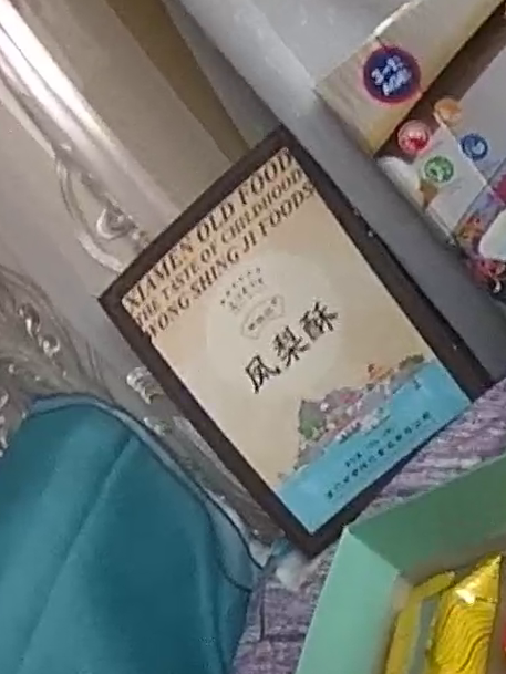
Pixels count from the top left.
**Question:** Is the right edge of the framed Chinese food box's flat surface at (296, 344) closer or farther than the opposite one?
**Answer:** Closer

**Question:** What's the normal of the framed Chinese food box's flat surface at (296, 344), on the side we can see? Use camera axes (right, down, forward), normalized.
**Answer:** [-0.24, 0.21, -0.95]

